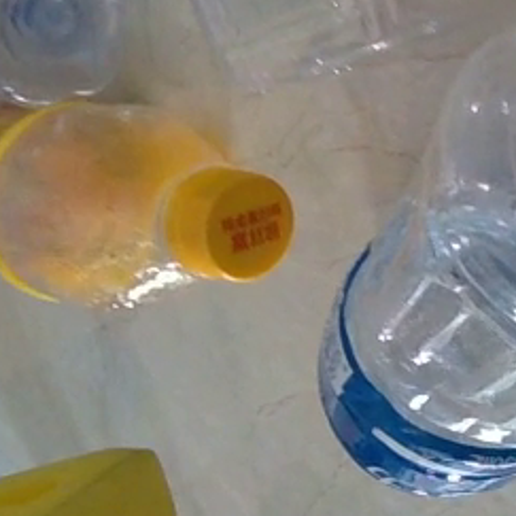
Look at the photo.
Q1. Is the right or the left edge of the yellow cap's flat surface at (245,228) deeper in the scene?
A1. the right edge

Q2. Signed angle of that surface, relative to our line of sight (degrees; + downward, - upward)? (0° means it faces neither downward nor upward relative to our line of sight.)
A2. 6

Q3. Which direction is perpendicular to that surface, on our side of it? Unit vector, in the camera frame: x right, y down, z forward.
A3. x=0.57, y=0.11, z=-0.81

